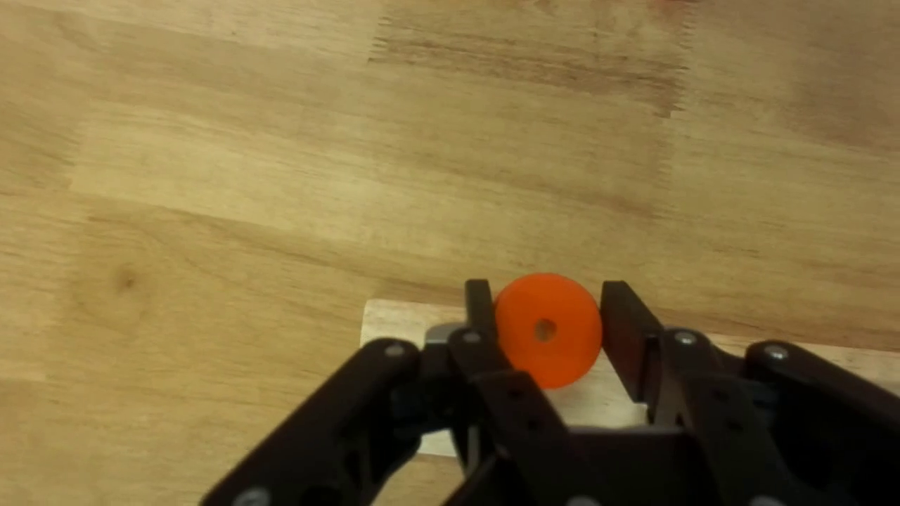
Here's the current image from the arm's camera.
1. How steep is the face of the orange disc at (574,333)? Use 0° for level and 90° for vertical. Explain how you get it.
Normal (right, down, forward): x=-0.02, y=-0.15, z=-0.99
Up: x=0.01, y=-0.16, z=-0.99
Result: 1 deg
